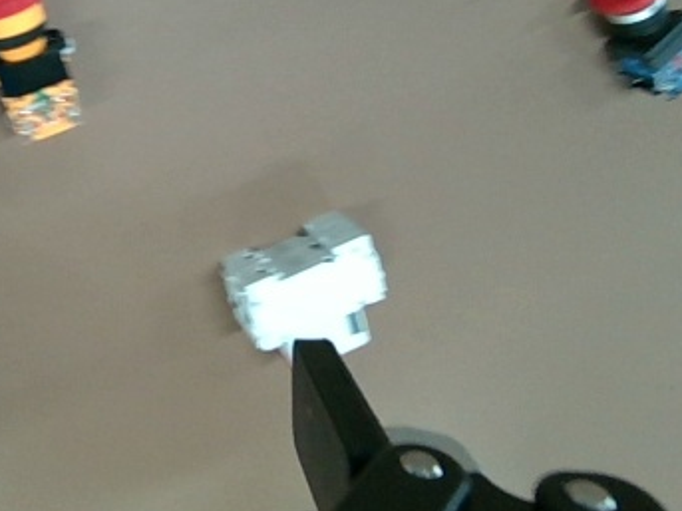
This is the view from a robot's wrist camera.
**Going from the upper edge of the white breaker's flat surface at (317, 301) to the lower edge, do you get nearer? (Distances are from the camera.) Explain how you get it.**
Normal (right, down, forward): (0.48, 0.41, -0.78)
Result: No

